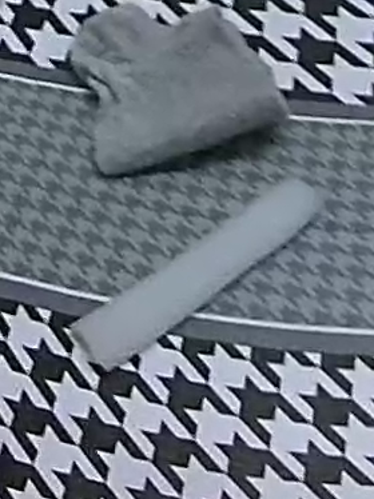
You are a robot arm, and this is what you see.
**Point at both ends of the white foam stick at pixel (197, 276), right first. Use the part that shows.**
(312, 185) and (77, 360)

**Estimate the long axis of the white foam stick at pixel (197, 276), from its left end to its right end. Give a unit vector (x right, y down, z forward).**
x=0.75, y=-0.60, z=0.27

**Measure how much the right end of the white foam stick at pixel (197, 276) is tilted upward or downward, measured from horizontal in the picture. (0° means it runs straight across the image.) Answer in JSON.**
{"direction": "up", "degrees": 37}

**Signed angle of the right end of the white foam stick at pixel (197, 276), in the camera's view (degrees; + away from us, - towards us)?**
15

